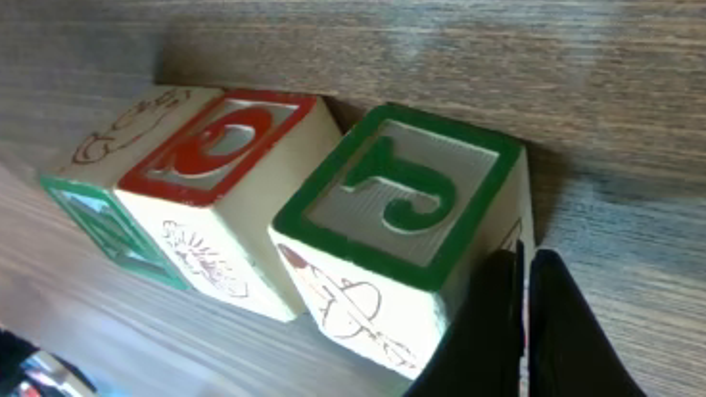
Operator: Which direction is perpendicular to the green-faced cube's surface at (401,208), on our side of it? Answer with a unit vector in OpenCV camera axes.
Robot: (-0.27, -0.63, -0.73)
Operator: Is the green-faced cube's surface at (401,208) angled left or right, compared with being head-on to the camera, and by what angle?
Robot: left by 16°
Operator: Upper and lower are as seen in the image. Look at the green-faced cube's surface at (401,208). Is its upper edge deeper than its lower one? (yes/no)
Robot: yes
